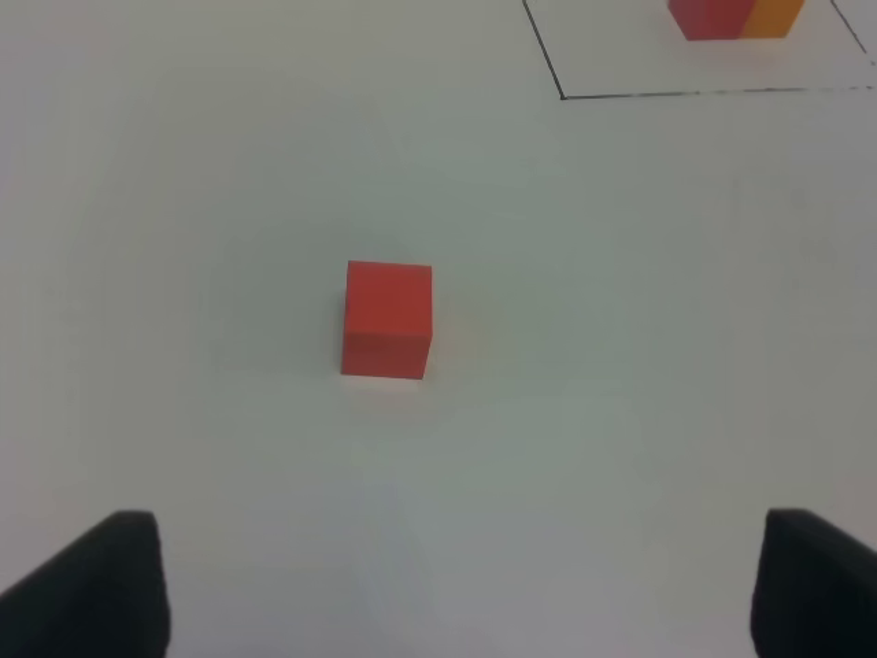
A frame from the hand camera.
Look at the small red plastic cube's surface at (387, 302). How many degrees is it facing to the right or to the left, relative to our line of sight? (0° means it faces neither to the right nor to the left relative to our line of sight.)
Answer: 5 degrees to the right
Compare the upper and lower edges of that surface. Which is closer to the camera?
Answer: the lower edge
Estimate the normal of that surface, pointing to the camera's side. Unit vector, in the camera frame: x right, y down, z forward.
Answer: (0.12, -0.56, -0.82)
